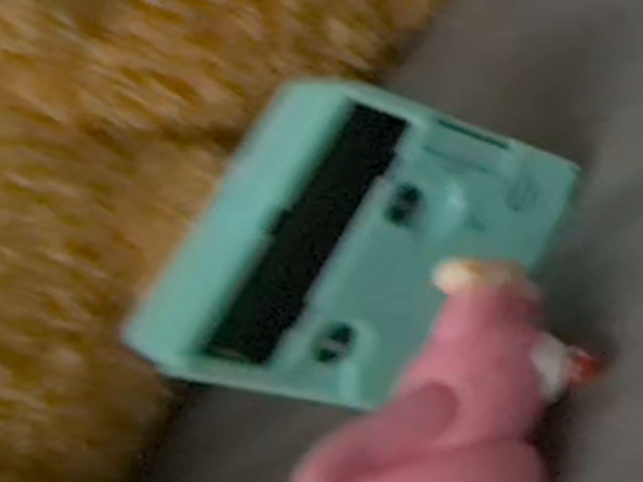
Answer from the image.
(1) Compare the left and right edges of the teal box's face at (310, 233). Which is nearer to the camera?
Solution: left
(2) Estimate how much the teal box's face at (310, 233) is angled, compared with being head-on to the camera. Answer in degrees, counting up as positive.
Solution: -8
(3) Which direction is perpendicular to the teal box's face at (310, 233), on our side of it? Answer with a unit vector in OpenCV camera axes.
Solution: x=0.28, y=0.14, z=-0.95
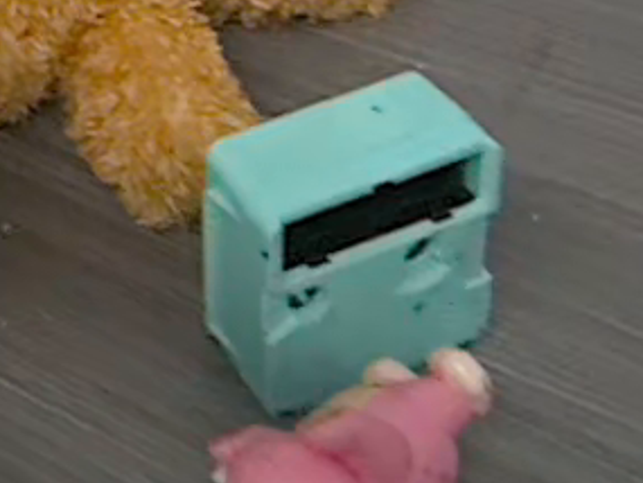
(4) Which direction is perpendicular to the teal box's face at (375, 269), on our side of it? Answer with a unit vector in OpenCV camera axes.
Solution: x=0.53, y=0.55, z=-0.65
